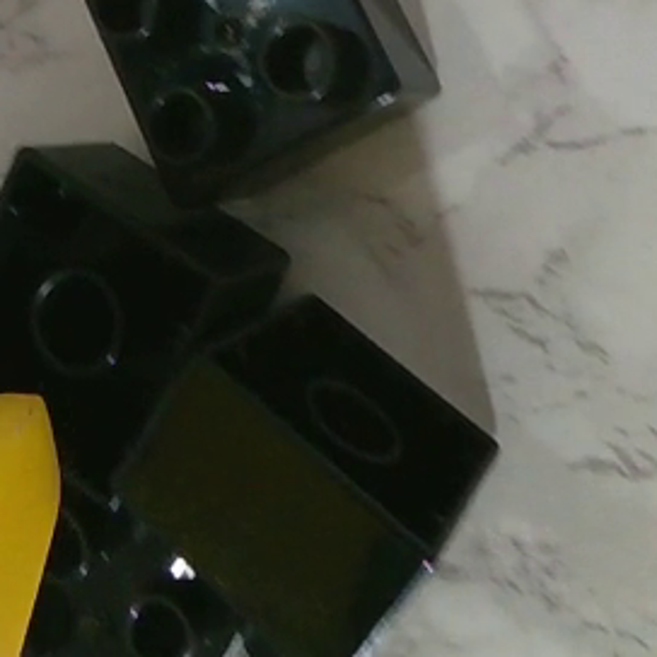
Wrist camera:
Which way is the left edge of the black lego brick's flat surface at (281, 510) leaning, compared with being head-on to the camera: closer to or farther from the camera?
farther from the camera

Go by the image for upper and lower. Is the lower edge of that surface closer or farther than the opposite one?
farther

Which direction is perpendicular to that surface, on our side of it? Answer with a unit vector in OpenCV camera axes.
(-0.37, 0.22, -0.90)

